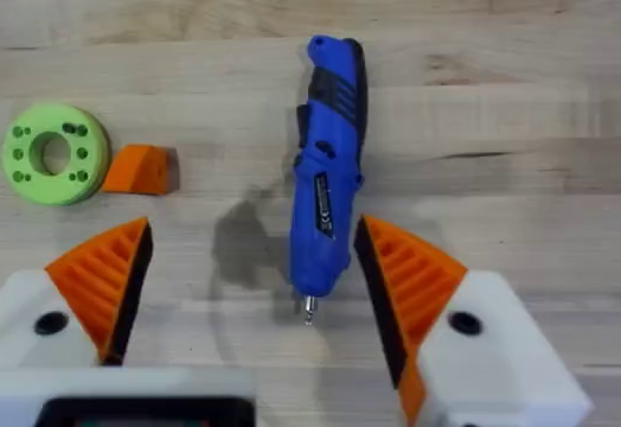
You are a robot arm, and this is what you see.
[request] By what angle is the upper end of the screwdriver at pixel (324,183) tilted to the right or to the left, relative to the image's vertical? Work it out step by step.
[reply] Ends: upper (342,36); lower (307,323)
Result: To the right by 7°
